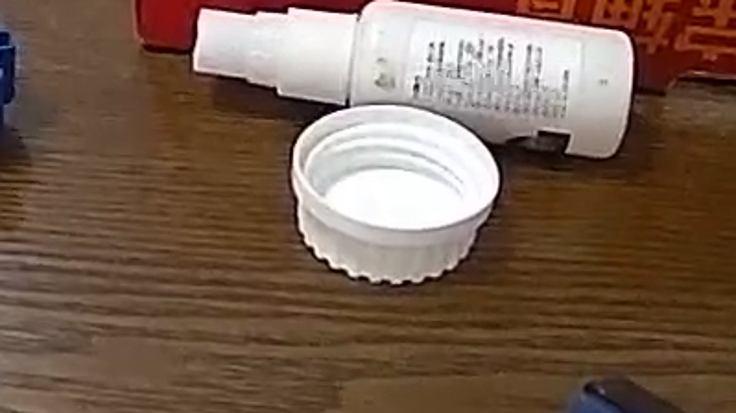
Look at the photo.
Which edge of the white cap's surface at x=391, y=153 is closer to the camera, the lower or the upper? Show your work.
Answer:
Normal (right, down, forward): x=0.07, y=-0.68, z=-0.73
Result: lower
